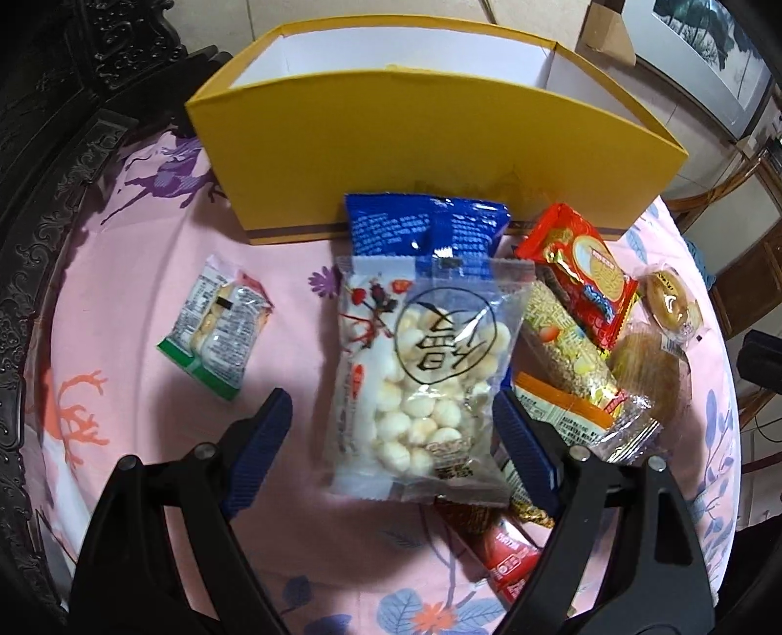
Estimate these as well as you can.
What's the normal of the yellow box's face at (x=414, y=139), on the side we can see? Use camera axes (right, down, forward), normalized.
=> [0.07, 0.92, -0.39]
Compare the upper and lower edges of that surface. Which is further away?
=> lower
